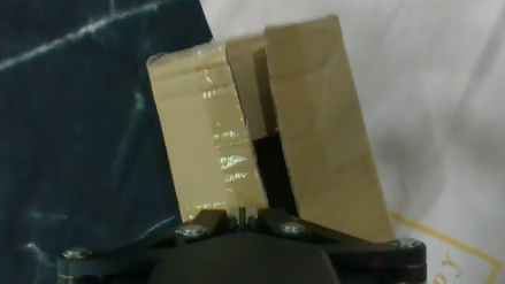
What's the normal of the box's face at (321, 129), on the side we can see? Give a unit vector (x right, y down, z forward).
(0.50, -0.01, -0.87)
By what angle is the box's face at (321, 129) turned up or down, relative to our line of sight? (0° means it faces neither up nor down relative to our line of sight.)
Up by 3 deg.
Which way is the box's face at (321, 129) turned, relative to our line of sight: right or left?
Right.
